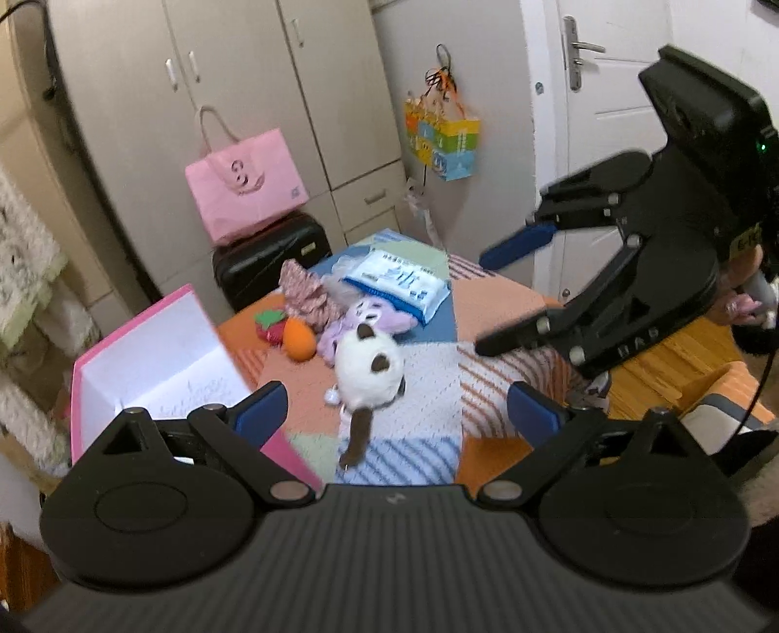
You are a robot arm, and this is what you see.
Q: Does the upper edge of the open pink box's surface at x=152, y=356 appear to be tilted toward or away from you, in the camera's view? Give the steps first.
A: Normal (right, down, forward): (0.62, 0.41, -0.67)
Result: Toward
